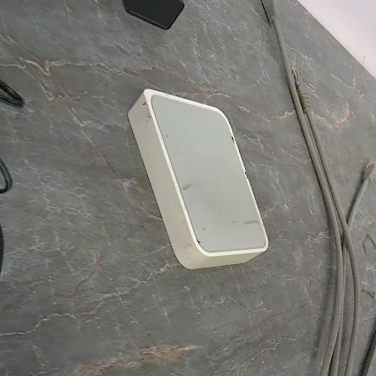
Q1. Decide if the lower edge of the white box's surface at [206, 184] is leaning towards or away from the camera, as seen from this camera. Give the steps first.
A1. Normal (right, down, forward): [0.55, -0.47, -0.68]
Result: Towards the camera.

